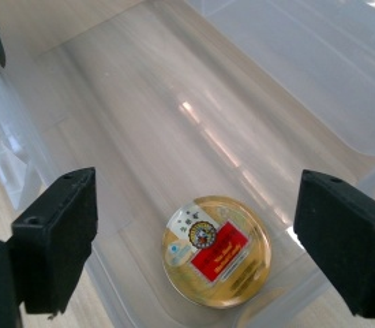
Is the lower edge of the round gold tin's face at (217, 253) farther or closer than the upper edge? closer
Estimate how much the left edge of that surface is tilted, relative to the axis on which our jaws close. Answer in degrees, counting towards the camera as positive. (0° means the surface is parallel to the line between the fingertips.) -7
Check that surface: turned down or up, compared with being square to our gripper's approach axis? up
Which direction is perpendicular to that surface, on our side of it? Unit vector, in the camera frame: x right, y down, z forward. [-0.05, -0.45, -0.89]
